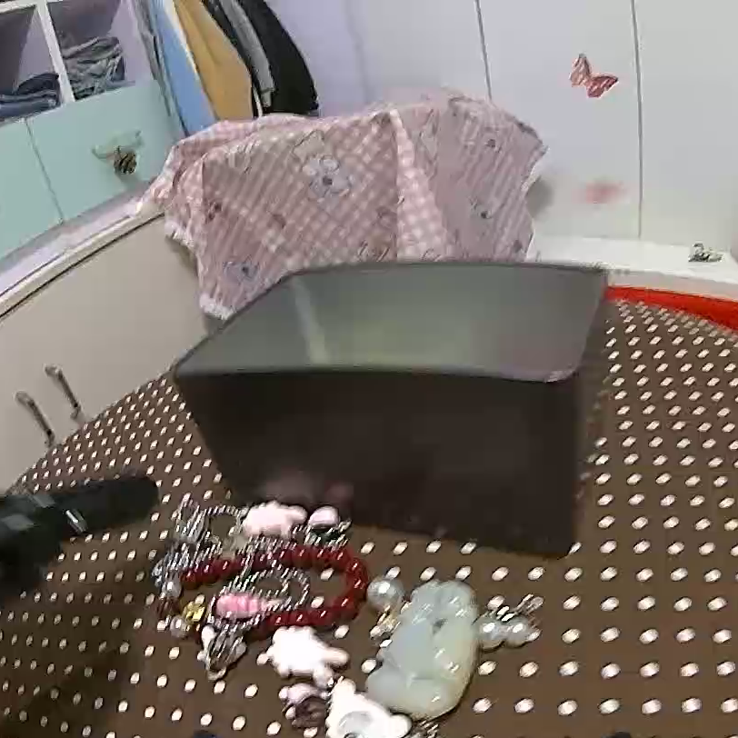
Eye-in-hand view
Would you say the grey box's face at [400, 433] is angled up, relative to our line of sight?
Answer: no
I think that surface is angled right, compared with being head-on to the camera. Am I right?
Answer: no
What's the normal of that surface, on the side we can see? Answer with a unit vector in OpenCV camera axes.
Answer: (-0.41, 0.49, -0.77)
